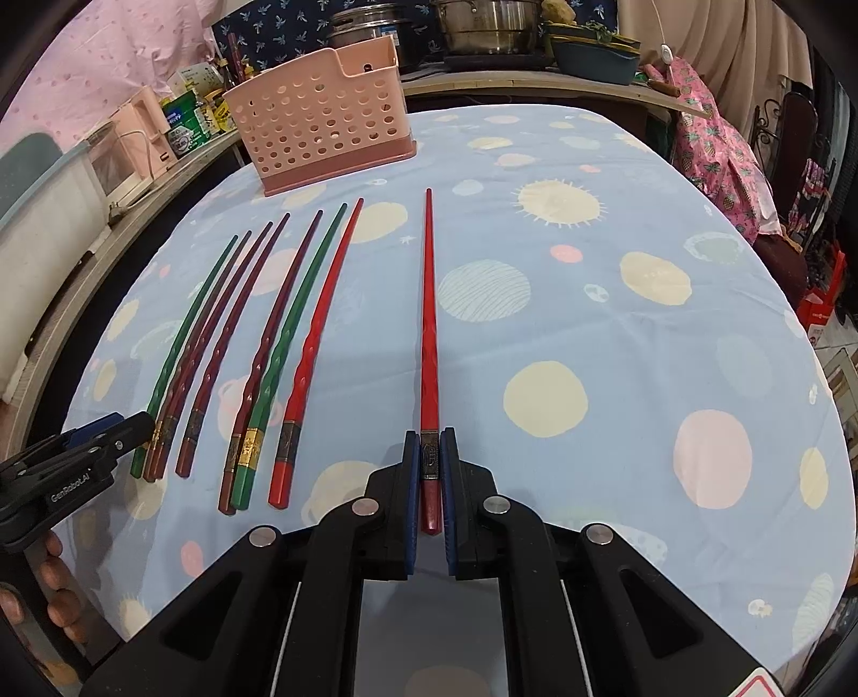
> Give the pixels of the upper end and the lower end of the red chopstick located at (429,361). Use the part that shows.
(428,188) and (430,534)
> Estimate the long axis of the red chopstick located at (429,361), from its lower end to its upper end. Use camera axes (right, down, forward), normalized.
[0.00, -0.78, 0.63]
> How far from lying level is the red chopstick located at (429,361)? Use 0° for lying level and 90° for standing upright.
2 degrees.
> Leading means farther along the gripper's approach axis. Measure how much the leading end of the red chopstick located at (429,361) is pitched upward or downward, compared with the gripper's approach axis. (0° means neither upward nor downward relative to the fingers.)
Upward by 38 degrees.
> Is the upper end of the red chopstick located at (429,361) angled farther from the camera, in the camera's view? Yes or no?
Yes.
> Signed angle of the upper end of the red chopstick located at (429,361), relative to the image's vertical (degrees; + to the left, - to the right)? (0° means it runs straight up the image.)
0
